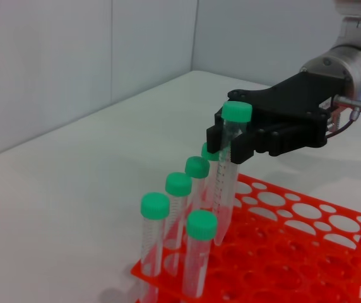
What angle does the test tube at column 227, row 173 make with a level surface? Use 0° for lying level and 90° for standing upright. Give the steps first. Ends: upper column 233, row 101; lower column 221, row 246
Axis, lower to upper (right, down, forward): [0.05, -0.96, -0.26]
Up: [0.12, -0.89, -0.45]
Result: 77 degrees
